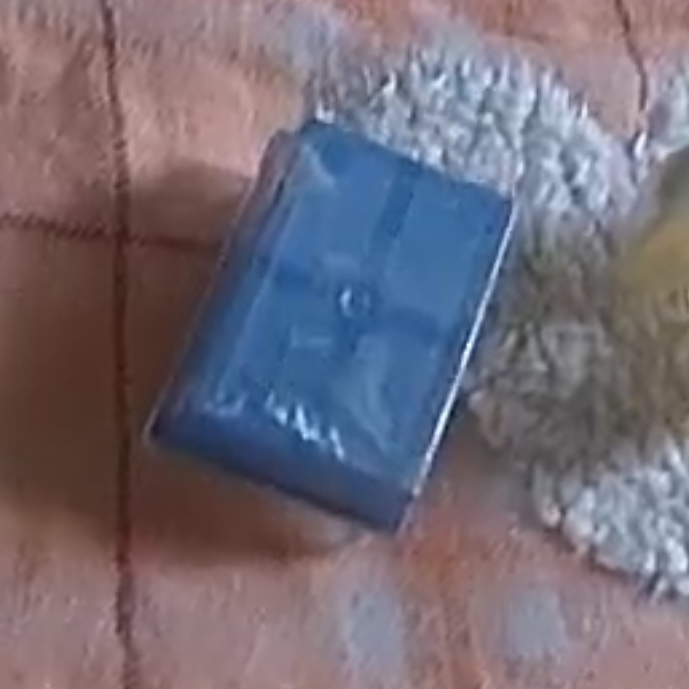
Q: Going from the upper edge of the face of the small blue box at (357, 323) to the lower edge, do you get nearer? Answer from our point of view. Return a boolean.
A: true
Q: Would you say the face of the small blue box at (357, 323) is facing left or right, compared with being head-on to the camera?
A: right
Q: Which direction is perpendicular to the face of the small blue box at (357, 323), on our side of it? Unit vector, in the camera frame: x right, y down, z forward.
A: (0.22, -0.29, -0.93)
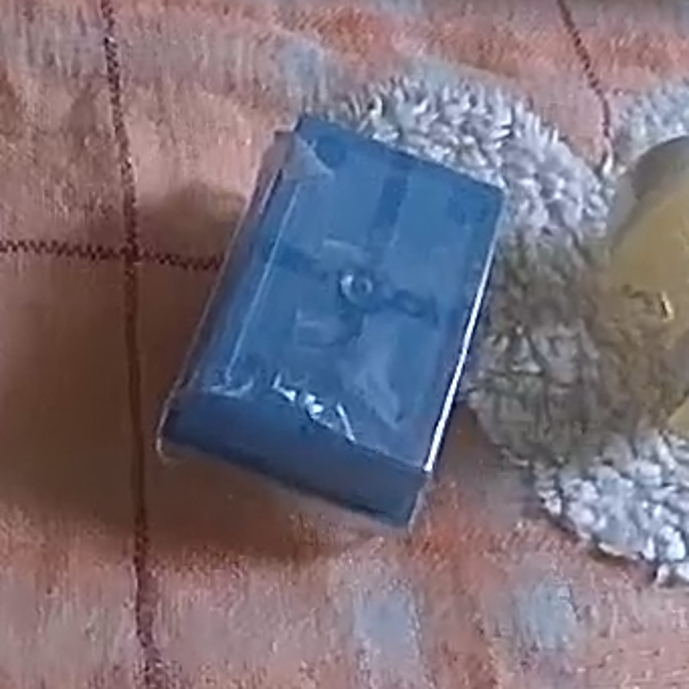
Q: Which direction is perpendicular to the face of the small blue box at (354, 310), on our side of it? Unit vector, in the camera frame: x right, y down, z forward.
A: (0.22, -0.41, -0.89)
